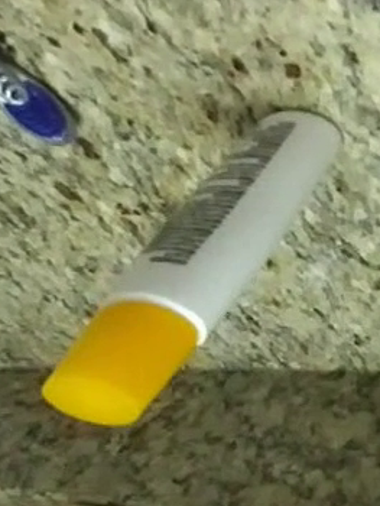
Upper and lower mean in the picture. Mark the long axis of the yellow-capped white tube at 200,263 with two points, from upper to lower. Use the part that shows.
317,111 and 76,423
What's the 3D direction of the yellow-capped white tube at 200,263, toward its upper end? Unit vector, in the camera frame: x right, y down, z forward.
(0.54, -0.72, 0.44)
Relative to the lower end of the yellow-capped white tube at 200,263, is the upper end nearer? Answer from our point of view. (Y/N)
N
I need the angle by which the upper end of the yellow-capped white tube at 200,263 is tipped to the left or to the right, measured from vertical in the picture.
to the right by 38°
